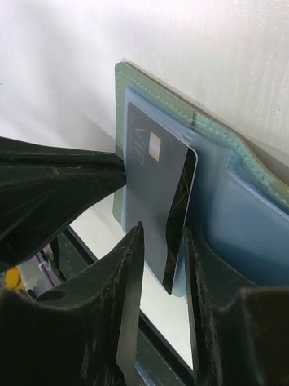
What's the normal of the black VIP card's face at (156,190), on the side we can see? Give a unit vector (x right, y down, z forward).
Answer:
(-0.85, 0.25, -0.46)
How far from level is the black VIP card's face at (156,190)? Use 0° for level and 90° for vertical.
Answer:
6°
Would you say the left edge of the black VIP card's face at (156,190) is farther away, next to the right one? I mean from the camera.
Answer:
yes
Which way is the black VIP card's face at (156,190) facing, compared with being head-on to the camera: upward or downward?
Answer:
down
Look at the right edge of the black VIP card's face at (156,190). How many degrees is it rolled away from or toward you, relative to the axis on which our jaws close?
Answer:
toward by 53°
